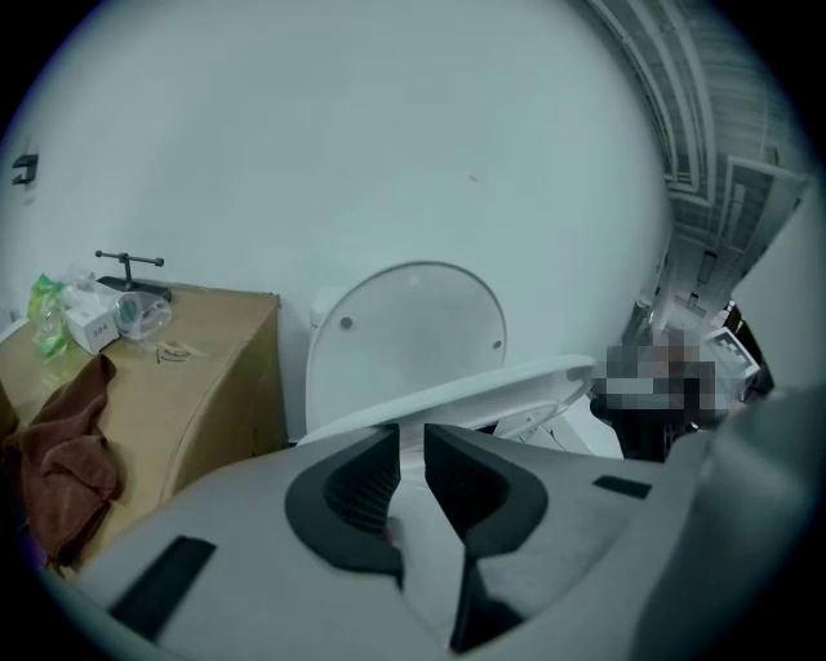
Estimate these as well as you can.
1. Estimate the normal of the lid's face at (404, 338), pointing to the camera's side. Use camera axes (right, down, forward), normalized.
[0.34, 0.35, -0.87]
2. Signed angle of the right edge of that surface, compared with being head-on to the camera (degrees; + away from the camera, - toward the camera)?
19
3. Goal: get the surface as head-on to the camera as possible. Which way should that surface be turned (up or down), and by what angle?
turn it up by 24 degrees
